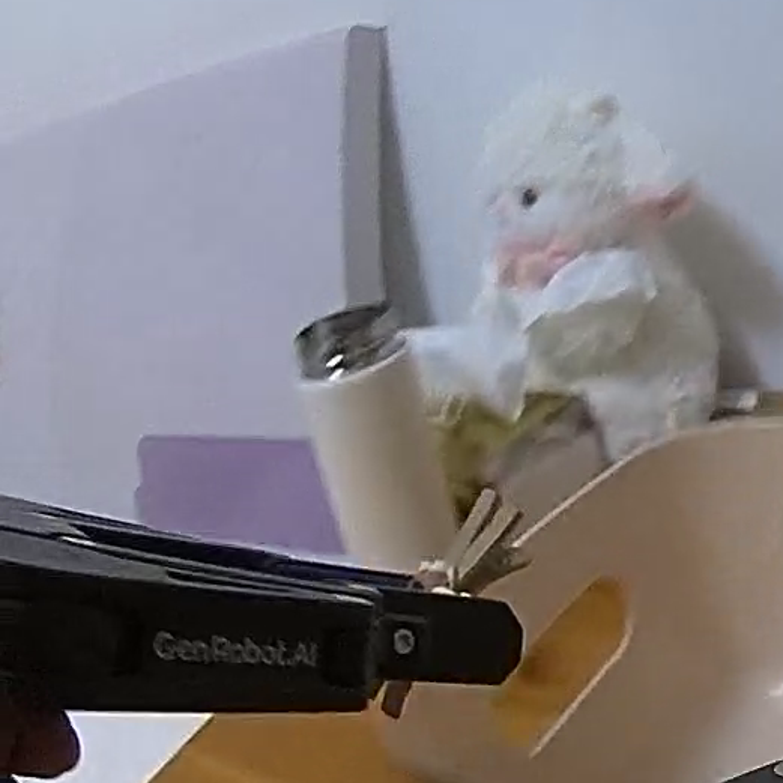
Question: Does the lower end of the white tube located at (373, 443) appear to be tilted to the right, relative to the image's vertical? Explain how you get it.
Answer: Ends: lower (412, 571); upper (341, 312)
Result: Yes

